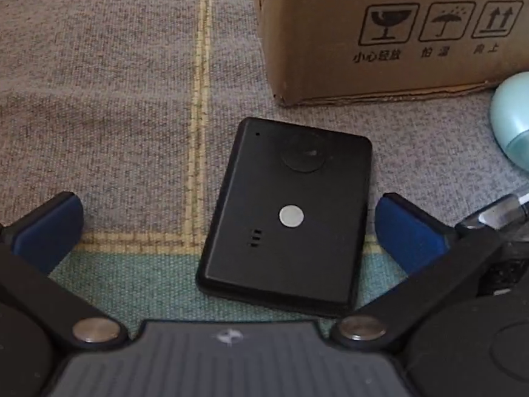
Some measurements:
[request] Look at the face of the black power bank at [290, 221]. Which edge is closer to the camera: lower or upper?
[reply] lower
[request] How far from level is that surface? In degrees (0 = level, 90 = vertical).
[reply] 2°
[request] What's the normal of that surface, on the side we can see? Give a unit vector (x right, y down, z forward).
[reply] [0.04, -0.43, -0.90]
